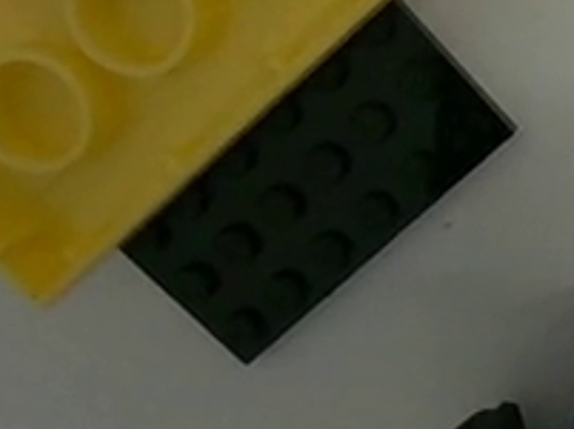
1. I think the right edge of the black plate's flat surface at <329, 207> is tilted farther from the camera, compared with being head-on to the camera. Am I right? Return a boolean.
false
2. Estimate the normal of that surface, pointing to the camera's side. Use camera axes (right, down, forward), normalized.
x=-0.27, y=0.32, z=-0.91
